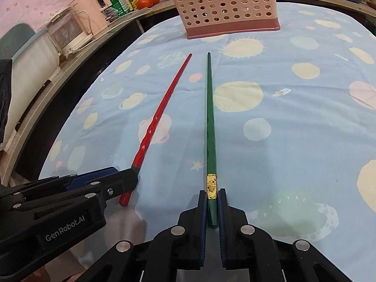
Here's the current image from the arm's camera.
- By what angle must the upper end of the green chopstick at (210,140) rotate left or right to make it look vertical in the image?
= Turn it right by 1°
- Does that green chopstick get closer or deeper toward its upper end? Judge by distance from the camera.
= Deeper
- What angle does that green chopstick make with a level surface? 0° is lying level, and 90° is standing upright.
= 2°
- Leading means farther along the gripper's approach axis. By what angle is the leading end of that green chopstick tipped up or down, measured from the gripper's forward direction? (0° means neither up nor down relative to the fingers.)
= Up by 42°
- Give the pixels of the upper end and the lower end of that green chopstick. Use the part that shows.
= (208,52) and (212,228)
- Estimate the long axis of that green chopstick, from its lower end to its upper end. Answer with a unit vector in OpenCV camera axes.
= (0.05, -0.80, 0.60)
